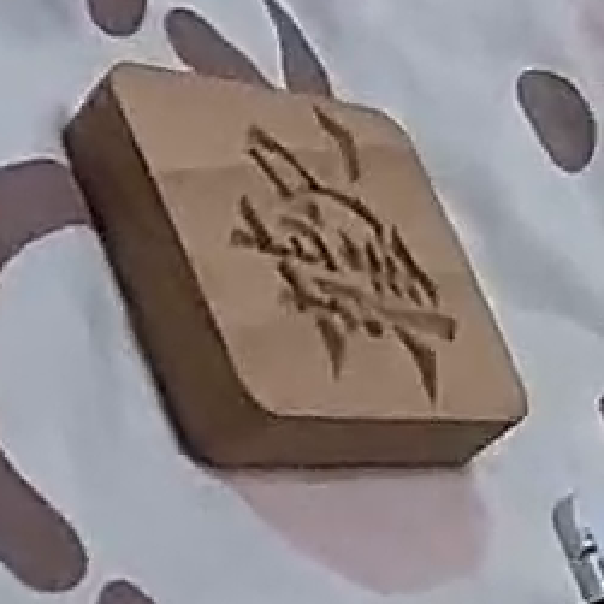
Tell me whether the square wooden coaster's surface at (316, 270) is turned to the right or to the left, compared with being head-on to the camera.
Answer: right
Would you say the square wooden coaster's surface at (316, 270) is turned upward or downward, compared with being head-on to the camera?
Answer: up
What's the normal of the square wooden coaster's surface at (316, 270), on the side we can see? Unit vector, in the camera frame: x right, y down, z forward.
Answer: [0.63, -0.54, -0.56]
